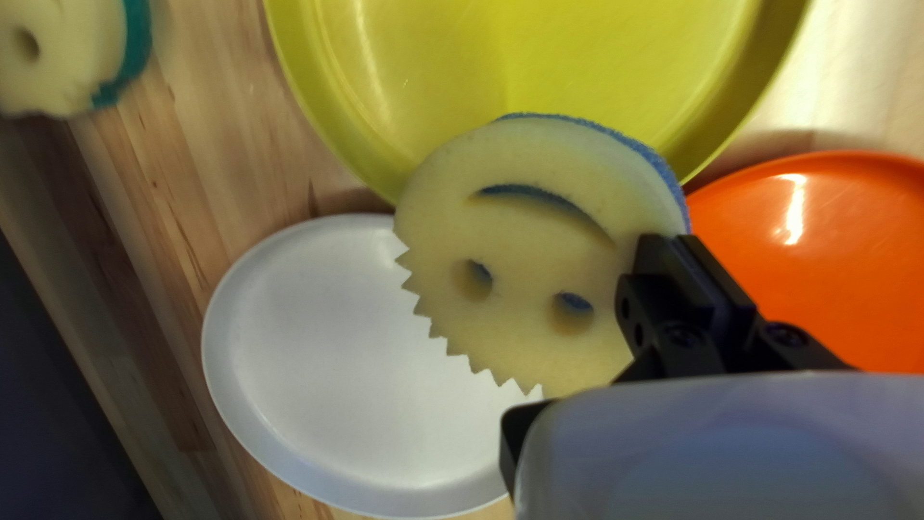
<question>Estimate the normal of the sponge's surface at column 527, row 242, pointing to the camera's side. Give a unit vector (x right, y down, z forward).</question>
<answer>(-0.33, 0.45, -0.83)</answer>
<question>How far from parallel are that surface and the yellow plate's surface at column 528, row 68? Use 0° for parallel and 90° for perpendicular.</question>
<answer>15 degrees</answer>
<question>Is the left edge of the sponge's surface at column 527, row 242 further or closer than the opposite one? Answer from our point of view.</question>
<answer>further</answer>
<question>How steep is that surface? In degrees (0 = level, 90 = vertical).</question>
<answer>14 degrees</answer>
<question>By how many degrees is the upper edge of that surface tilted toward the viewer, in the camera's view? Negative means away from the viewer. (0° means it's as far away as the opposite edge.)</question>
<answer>26</answer>
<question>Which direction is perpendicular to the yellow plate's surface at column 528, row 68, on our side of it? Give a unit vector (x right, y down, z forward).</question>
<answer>(-0.09, 0.42, -0.90)</answer>
